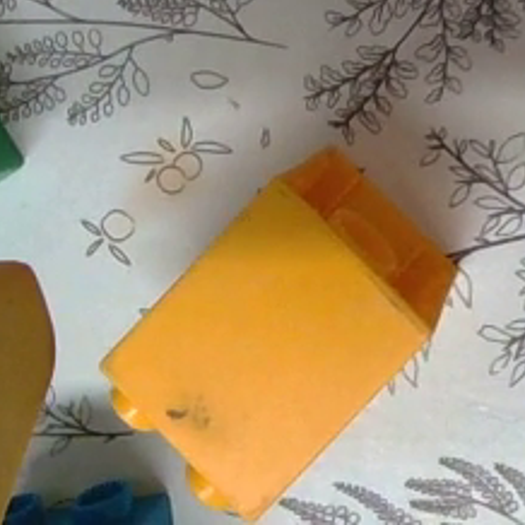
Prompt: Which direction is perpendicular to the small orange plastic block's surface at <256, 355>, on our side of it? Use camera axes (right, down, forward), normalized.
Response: (-0.32, 0.28, -0.90)

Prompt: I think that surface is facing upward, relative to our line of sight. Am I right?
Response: no

